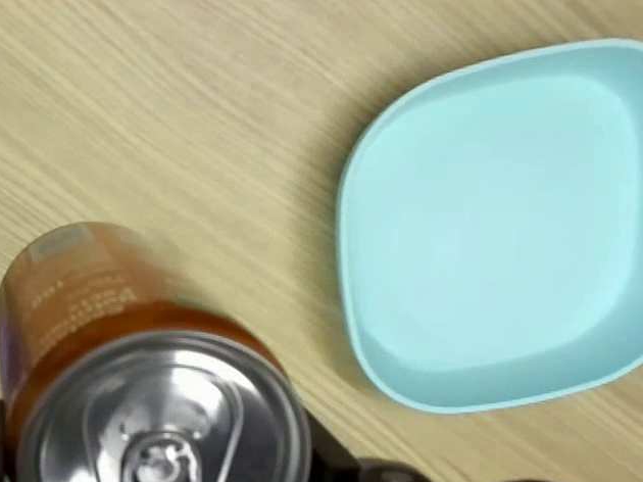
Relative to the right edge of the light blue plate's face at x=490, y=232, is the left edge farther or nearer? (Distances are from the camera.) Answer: nearer
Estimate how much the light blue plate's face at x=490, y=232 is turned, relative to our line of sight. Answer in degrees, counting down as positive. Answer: 13
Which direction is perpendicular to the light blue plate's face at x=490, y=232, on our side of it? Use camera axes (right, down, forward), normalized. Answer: x=0.41, y=0.18, z=-0.89
